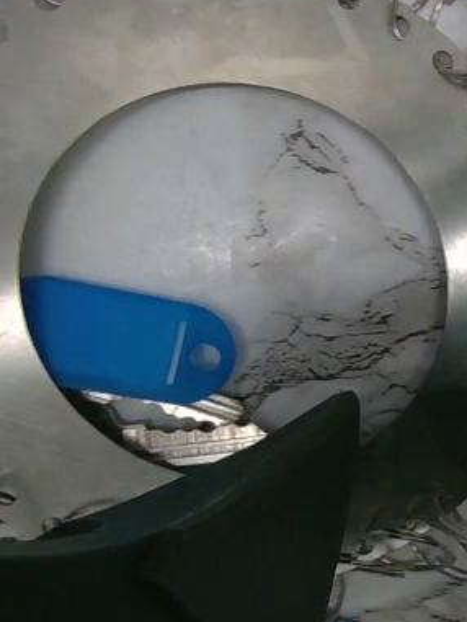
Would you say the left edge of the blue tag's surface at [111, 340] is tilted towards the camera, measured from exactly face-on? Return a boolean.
false

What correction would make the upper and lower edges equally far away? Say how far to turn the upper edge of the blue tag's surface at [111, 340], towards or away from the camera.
turn it 4 deg away from the camera

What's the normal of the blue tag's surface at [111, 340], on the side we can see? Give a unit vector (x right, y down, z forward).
[-0.23, 0.03, -0.97]

